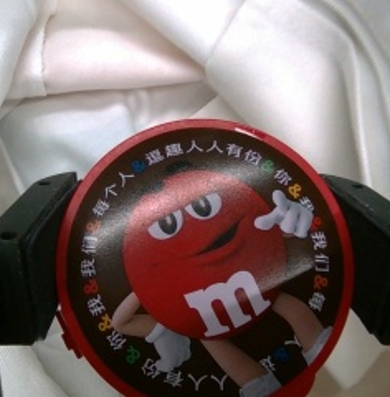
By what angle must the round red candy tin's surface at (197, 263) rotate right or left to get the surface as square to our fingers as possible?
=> turn it 1° right
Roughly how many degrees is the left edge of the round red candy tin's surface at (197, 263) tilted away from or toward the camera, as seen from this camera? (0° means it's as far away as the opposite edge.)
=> 3° toward
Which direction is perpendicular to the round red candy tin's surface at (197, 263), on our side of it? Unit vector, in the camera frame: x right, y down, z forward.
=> (0.05, -0.14, -0.99)
